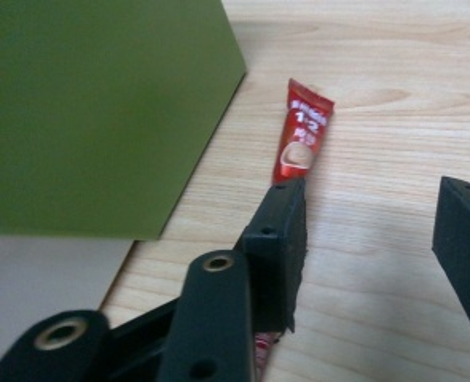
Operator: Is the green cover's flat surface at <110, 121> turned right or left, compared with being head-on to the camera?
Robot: right
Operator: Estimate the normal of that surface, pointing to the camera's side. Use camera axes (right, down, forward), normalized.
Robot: [0.87, 0.09, -0.48]
